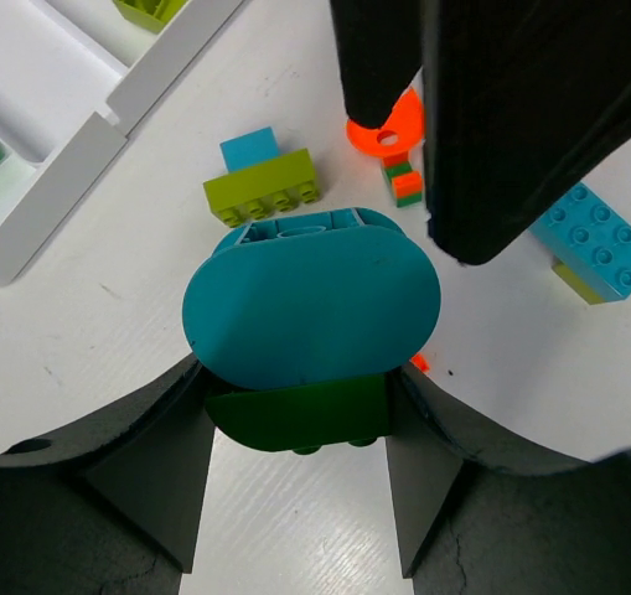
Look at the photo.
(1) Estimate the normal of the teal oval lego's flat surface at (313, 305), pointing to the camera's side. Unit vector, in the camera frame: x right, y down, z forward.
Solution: (0.03, 0.30, -0.95)
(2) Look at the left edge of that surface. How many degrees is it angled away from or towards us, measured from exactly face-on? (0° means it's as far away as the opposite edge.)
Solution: Towards by 2°.
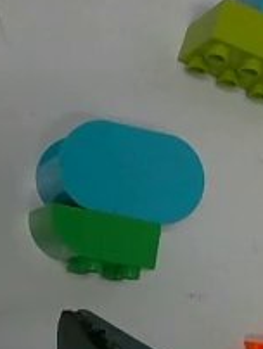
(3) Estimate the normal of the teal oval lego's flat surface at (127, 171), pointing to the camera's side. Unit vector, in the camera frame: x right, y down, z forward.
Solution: (0.41, -0.17, -0.90)
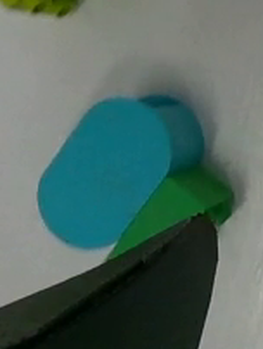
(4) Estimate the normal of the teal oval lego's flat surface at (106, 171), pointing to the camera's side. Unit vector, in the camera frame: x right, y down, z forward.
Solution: (-0.45, 0.14, -0.88)
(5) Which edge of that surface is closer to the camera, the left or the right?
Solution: Right.
